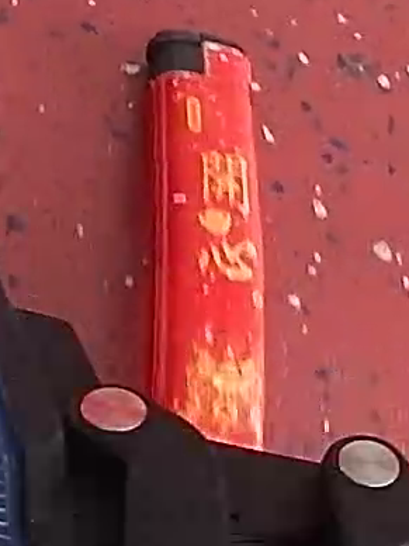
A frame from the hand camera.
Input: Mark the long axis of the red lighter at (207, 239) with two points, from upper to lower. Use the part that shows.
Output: (191, 27) and (208, 451)
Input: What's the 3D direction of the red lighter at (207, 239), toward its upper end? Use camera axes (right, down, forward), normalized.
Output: (-0.05, -0.88, 0.47)
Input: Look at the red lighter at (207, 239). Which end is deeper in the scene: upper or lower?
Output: Upper.
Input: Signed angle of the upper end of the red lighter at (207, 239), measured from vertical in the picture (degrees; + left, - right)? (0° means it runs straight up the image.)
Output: 2
